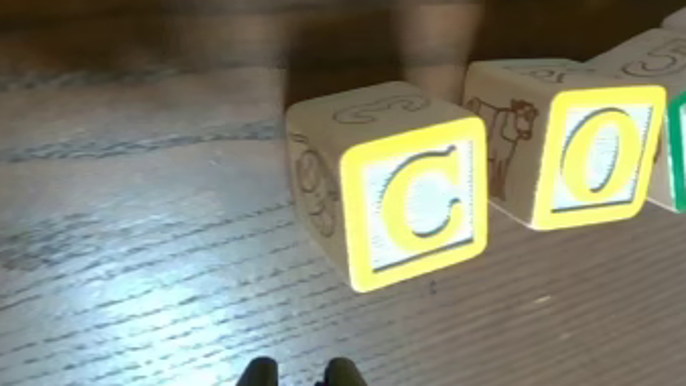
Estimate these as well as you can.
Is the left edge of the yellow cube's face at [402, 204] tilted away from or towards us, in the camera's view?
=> towards
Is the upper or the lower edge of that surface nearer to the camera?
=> upper
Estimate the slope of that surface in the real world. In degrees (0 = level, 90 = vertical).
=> 0 degrees
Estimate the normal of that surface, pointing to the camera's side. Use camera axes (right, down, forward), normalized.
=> x=0.41, y=0.35, z=-0.84
